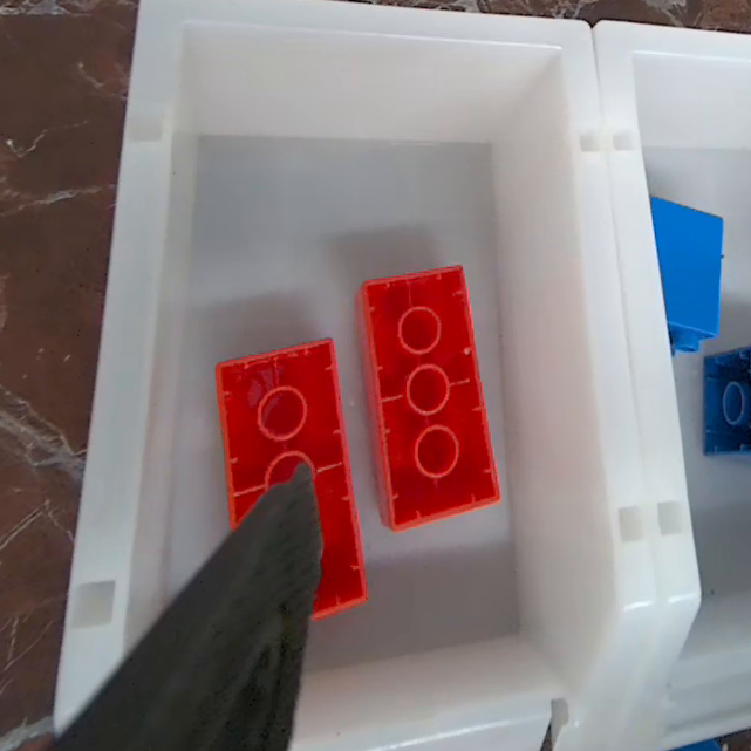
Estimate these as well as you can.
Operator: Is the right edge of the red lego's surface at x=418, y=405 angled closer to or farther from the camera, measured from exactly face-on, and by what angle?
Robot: farther by 6°
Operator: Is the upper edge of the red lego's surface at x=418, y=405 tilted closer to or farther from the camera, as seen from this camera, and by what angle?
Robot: farther by 2°
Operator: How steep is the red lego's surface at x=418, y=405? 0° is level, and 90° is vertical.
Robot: 5°
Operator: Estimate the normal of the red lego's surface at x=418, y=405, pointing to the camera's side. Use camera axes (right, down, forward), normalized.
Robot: (0.05, -0.06, -1.00)
